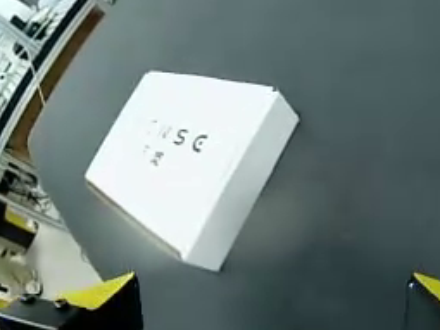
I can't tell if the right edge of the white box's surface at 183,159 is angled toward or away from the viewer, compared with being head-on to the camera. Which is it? toward
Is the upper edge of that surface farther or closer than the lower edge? farther
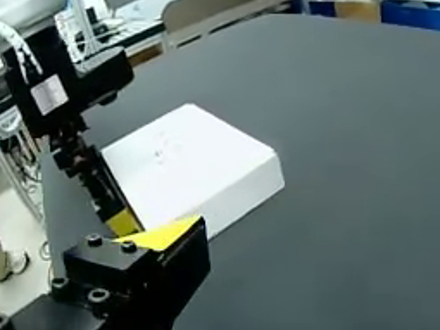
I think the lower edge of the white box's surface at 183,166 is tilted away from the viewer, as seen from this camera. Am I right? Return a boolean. false
